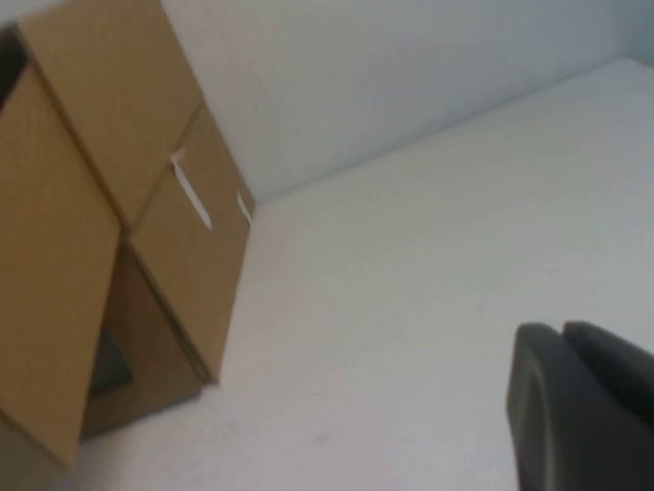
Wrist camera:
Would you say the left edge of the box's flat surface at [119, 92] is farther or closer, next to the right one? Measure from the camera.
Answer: closer
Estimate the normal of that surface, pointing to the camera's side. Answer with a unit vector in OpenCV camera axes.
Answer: (0.95, -0.29, -0.15)
